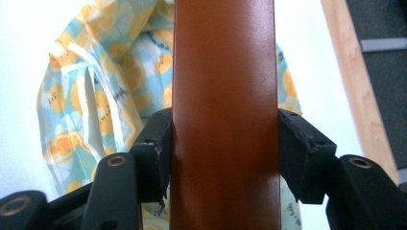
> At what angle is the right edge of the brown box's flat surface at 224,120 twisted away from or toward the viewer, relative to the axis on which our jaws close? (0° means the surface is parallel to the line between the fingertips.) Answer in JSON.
{"direction": "away", "degrees": 1}
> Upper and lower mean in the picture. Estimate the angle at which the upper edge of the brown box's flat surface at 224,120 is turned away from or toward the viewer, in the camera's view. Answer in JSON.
{"direction": "away", "degrees": 4}
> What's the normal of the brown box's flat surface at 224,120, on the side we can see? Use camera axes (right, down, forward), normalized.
[0.02, -0.10, -0.99]
